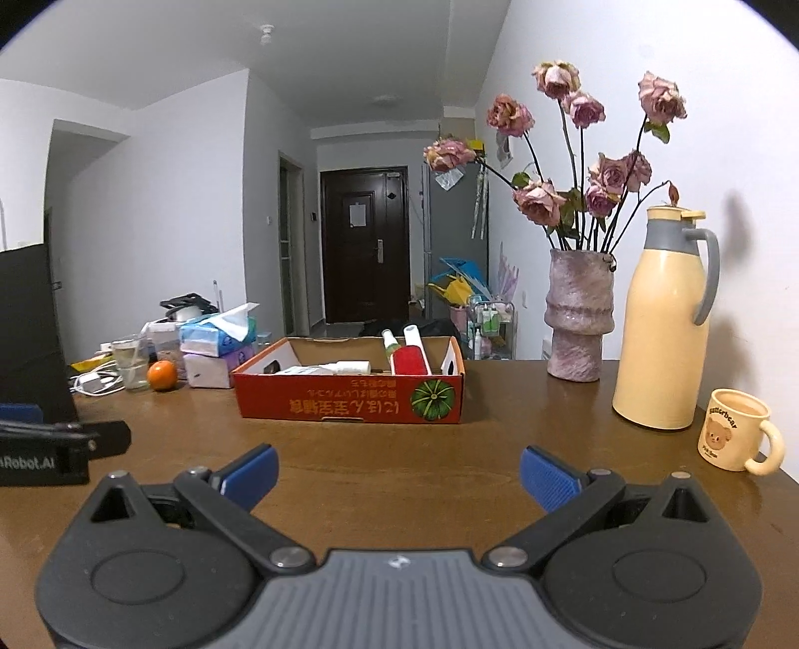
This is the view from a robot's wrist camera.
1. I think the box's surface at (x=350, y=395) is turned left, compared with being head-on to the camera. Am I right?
Yes.
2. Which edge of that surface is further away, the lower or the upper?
Lower.
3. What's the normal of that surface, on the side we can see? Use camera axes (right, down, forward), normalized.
[-0.08, 0.23, -0.97]
